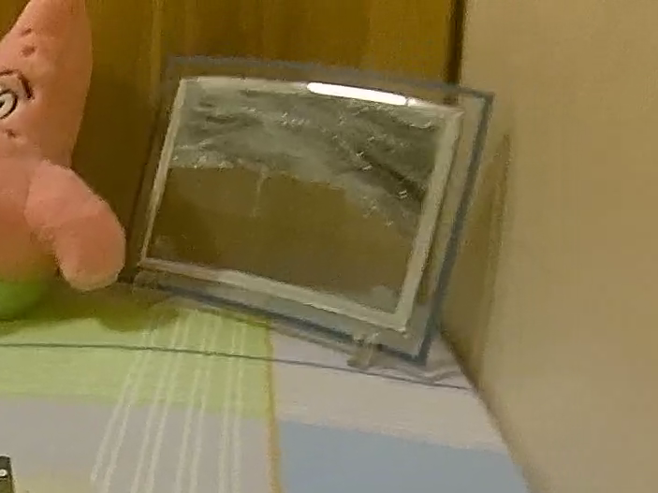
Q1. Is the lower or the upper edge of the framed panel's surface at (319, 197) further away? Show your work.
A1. Normal (right, down, forward): x=-0.38, y=-0.13, z=-0.92
Result: The upper edge.

